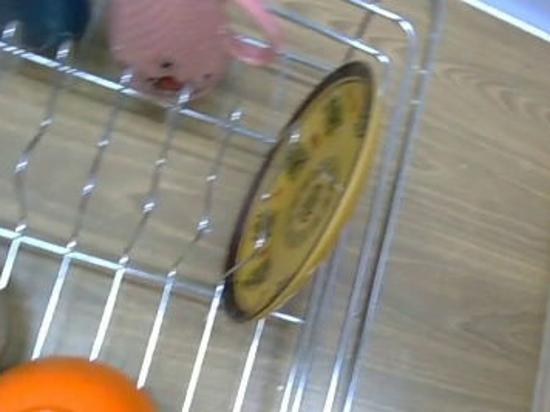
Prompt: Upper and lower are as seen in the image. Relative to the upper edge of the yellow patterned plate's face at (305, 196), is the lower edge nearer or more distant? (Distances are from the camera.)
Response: Nearer.

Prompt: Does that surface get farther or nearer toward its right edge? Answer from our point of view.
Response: Nearer.

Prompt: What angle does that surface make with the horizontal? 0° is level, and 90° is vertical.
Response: 72 degrees.

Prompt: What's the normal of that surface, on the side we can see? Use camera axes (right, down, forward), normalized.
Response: (-0.85, -0.41, -0.34)

